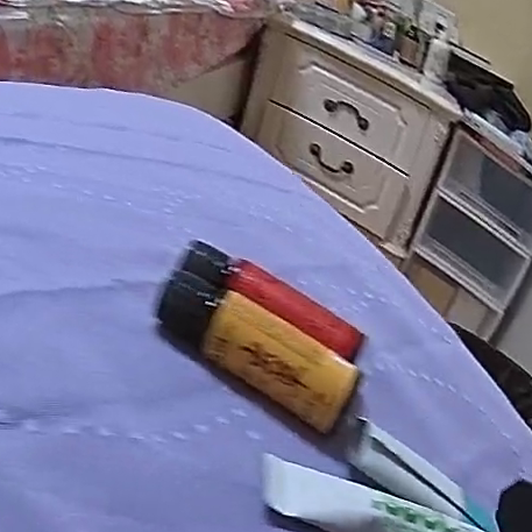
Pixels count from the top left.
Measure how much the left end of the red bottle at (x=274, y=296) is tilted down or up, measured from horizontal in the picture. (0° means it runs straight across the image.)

29° up.

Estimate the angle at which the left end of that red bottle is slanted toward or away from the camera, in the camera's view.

7° away from the camera.

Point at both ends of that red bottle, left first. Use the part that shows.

(x=184, y=250) and (x=361, y=347)

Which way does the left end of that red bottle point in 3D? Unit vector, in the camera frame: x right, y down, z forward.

[-0.90, -0.40, 0.15]

